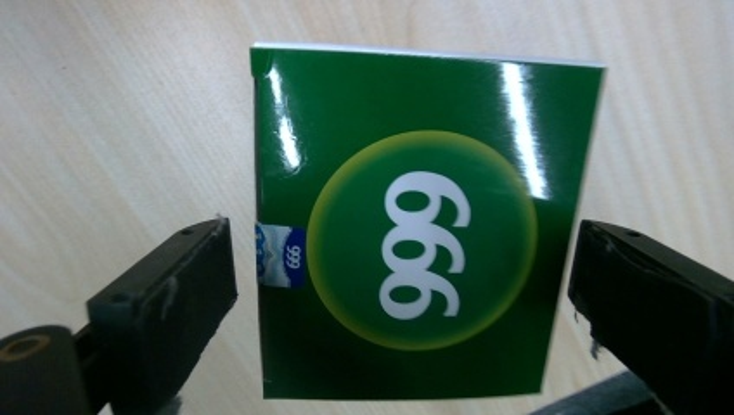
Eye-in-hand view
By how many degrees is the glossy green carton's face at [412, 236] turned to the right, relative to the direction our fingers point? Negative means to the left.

4

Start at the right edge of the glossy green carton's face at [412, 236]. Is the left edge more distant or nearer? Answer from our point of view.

nearer

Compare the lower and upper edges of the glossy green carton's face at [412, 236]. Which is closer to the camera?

upper

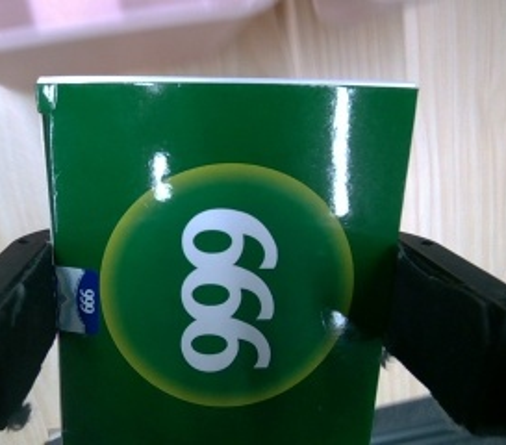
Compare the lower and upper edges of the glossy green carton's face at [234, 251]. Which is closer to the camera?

upper

